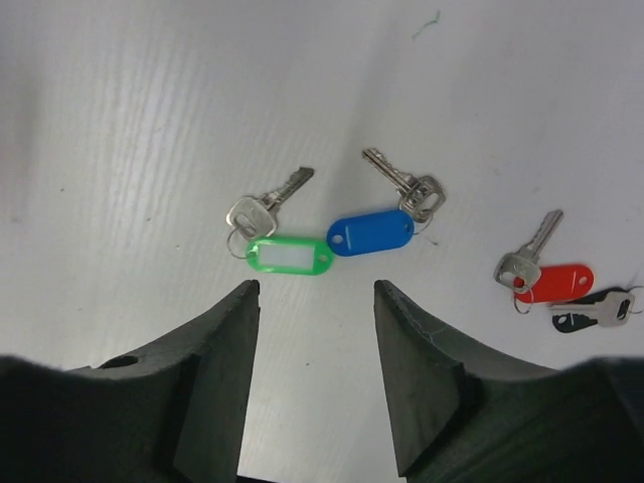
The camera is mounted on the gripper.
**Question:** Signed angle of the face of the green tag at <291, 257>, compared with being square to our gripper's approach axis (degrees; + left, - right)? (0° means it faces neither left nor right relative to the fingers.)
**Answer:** -4

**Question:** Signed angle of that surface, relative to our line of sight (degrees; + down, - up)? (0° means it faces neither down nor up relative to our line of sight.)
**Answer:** 24

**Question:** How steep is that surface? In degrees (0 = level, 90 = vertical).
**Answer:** 2 deg

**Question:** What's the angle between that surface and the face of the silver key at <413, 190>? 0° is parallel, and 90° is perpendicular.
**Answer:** 4 deg

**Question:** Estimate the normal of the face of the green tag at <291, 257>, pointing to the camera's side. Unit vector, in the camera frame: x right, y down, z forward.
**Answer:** x=0.06, y=0.37, z=-0.93

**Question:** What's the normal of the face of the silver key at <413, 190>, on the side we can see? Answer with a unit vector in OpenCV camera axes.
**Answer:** x=0.06, y=0.31, z=-0.95

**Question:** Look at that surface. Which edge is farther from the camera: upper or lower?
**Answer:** the lower edge

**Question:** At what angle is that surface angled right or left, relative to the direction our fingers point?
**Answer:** 4 deg right

